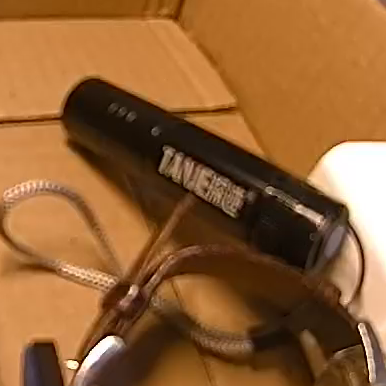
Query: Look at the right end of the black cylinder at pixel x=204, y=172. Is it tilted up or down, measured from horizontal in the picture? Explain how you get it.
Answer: Ends: right x=336, y=253; left x=67, y=95
Result: down
